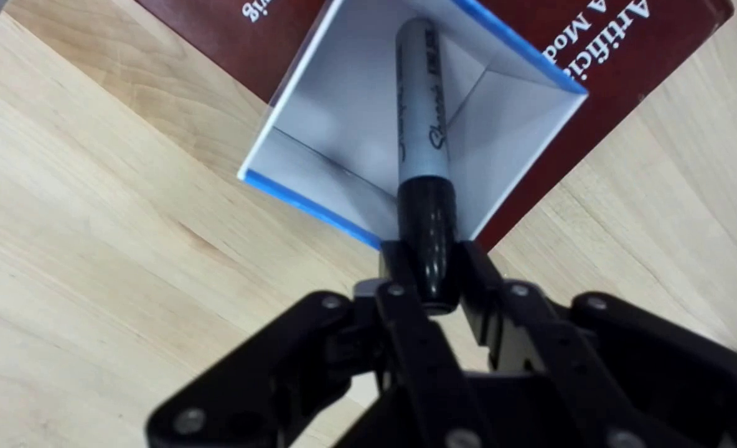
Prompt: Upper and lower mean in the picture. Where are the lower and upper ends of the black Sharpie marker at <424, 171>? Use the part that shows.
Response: <435, 313> and <413, 19>

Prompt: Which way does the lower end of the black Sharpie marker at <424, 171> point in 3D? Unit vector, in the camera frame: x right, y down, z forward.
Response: x=0.01, y=0.90, z=-0.44

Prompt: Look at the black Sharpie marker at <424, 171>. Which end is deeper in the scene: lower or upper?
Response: Upper.

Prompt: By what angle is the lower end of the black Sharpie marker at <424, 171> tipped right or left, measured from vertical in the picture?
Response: Right by 4°.

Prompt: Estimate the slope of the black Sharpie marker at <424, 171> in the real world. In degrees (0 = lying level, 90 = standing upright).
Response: 49°.

